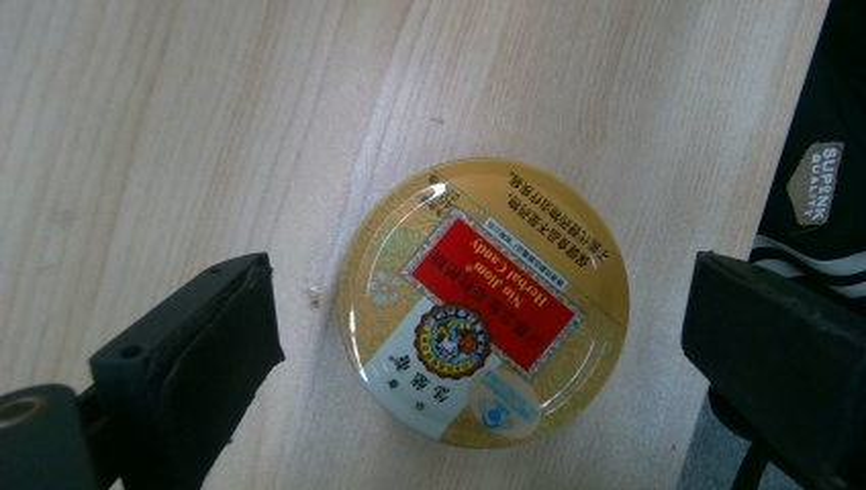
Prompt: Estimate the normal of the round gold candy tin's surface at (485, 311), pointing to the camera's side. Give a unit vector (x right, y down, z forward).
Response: x=-0.02, y=0.00, z=-1.00

